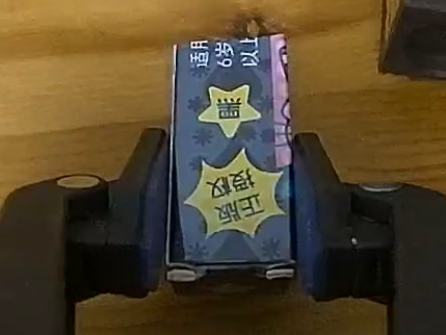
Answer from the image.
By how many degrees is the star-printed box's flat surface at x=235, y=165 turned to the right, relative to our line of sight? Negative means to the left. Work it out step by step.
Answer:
Normal (right, down, forward): (-0.08, -0.41, -0.91)
Result: -4
